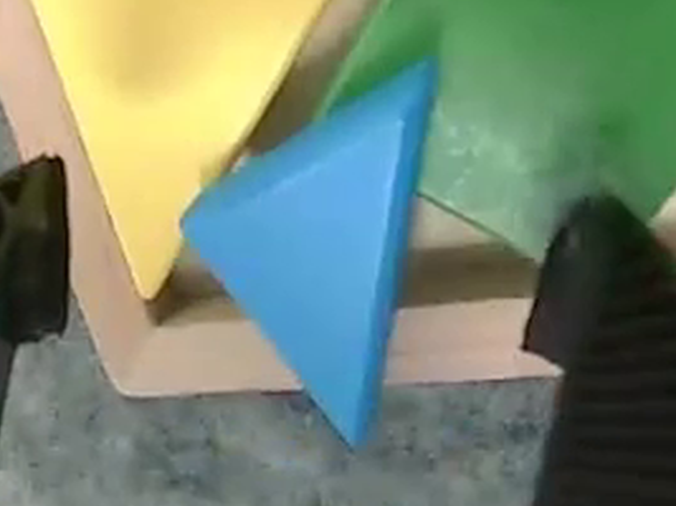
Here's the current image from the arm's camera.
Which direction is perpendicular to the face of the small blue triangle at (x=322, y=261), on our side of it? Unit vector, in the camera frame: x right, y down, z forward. x=-0.27, y=0.47, z=-0.84
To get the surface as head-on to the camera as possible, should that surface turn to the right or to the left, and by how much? turn it 19 deg right
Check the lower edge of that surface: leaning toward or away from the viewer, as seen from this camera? away
